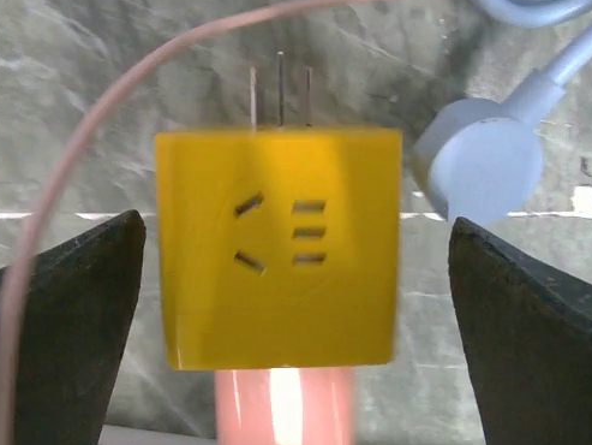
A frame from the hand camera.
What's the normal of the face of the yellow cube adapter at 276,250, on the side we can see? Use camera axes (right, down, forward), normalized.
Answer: (0.04, 0.32, -0.95)
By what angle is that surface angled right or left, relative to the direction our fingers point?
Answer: 6 deg right
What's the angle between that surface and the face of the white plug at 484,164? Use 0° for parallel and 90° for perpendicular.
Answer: 9 deg
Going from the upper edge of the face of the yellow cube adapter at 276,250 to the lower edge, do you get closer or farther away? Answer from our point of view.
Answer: Farther away
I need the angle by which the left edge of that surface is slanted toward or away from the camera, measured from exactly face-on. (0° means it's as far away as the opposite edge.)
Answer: 0 deg
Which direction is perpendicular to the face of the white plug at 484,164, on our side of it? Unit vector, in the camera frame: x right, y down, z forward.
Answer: (0.05, 0.46, -0.88)
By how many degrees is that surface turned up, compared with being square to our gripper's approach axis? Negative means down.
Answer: 30
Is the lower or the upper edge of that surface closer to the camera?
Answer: The upper edge
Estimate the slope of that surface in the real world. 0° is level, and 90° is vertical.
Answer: 5 deg
